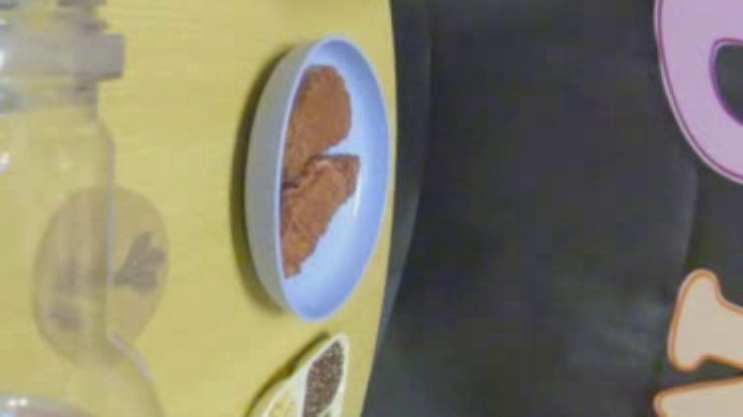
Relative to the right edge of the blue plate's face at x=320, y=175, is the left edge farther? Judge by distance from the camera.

No

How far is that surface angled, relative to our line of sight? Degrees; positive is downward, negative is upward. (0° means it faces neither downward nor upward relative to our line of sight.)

7

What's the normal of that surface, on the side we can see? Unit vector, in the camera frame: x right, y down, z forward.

(0.92, 0.10, -0.38)

